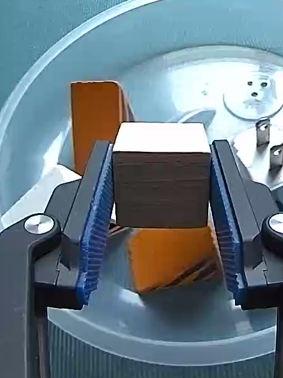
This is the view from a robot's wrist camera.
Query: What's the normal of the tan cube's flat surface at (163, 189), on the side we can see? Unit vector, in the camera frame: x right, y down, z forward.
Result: (-0.04, 0.49, -0.87)
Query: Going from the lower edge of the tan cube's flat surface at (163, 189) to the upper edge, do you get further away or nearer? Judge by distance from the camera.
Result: nearer
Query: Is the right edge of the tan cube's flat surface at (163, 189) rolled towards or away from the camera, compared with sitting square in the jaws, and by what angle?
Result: away by 1 degree
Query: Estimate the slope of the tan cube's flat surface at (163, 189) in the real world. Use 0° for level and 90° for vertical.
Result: 58 degrees
